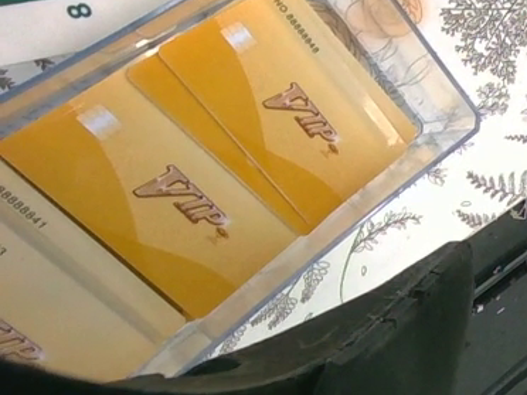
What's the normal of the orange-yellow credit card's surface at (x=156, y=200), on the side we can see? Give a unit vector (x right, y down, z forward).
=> x=0.10, y=0.05, z=-0.99
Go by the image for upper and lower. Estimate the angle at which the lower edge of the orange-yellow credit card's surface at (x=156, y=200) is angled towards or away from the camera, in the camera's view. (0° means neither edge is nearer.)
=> Away by 3°.
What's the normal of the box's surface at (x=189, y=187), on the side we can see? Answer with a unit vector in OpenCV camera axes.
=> x=0.11, y=0.06, z=-0.99
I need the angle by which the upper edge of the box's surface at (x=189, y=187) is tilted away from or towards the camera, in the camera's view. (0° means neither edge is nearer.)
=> Towards by 2°.
